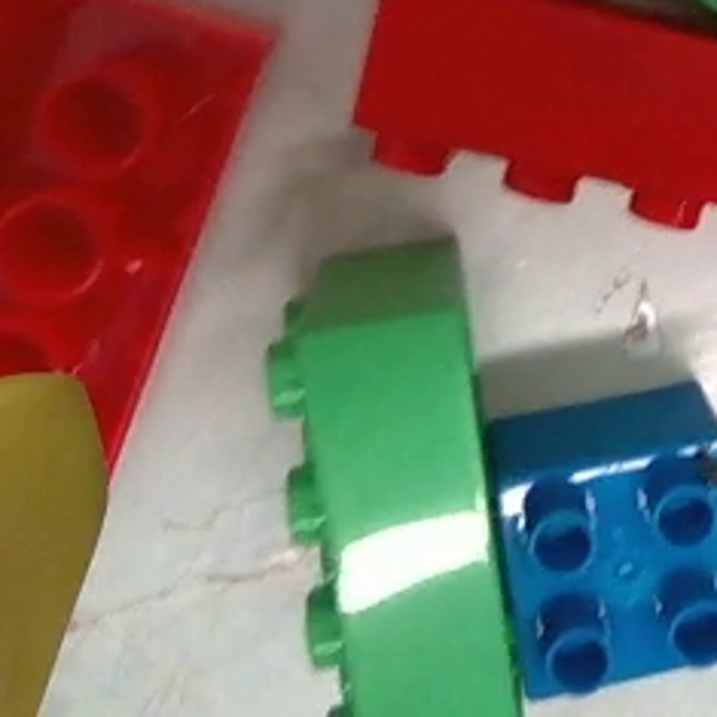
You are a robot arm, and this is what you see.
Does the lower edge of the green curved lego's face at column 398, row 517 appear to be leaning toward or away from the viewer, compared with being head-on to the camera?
away from the viewer
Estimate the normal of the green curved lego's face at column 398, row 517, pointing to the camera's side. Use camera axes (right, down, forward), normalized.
x=-0.09, y=0.35, z=-0.93
